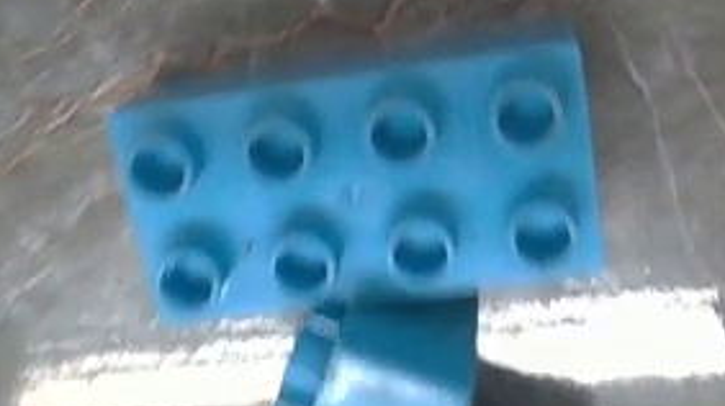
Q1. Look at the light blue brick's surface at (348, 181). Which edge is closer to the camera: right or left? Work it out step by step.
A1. Normal (right, down, forward): x=-0.14, y=0.29, z=-0.95
Result: the right edge

